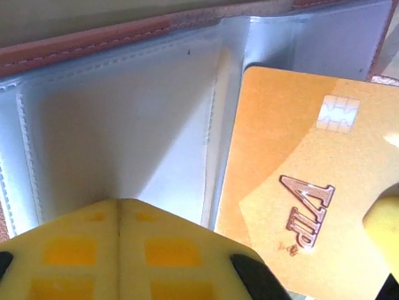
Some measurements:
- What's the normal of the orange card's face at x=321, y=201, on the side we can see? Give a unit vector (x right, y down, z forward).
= (-0.19, 0.44, -0.88)
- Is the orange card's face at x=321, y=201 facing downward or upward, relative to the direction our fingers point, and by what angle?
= 11 deg up
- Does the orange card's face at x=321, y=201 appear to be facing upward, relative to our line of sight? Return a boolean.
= false
